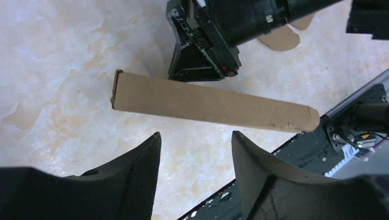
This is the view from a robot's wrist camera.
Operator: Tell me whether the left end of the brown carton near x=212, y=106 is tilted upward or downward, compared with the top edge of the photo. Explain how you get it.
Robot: Ends: left x=112, y=90; right x=319, y=122
Result: upward
